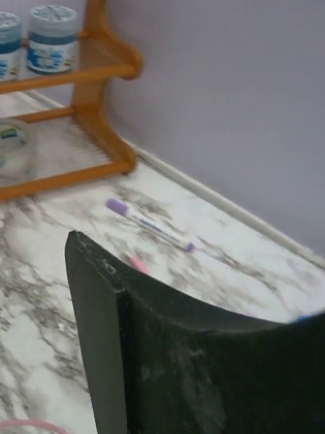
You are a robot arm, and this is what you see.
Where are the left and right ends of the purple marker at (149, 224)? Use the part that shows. (107, 200) and (194, 250)
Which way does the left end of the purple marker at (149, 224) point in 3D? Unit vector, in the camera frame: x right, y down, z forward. (-0.85, -0.49, 0.21)
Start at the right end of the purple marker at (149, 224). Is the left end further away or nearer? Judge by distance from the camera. further away
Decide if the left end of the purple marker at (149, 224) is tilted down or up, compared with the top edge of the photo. up
